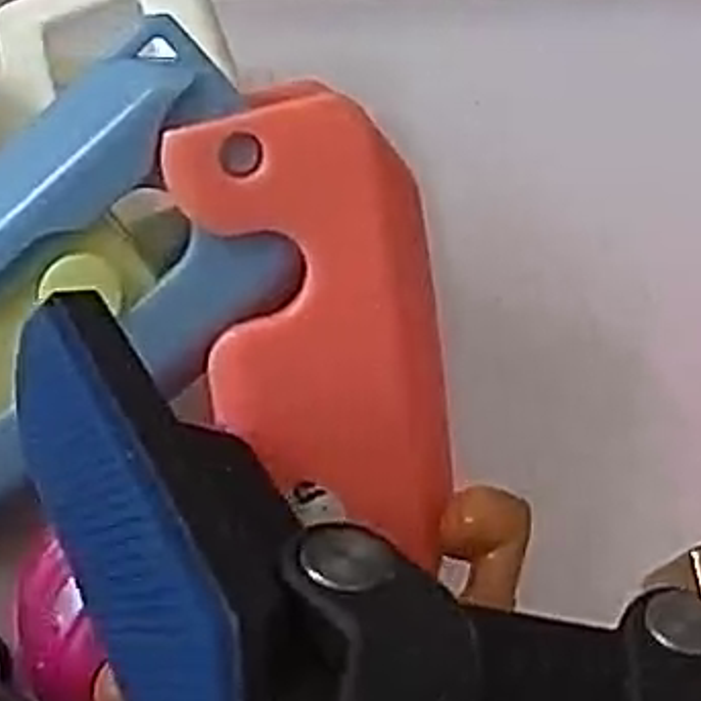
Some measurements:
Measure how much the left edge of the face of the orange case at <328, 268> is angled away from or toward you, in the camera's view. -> Toward me by 11°
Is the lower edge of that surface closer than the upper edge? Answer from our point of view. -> No
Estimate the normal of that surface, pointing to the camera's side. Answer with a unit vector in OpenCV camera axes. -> x=0.20, y=0.26, z=-0.95
